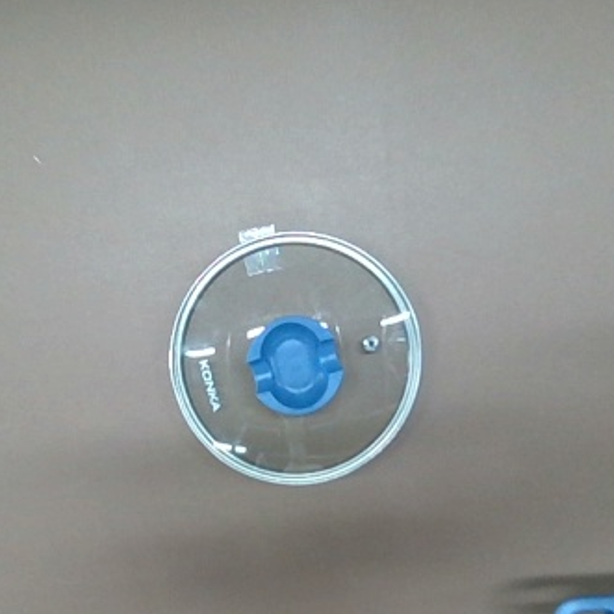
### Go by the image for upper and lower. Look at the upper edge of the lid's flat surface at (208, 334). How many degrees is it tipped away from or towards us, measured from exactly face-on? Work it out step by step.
Normal (right, down, forward): x=0.02, y=0.00, z=-1.00
Result: 2° towards

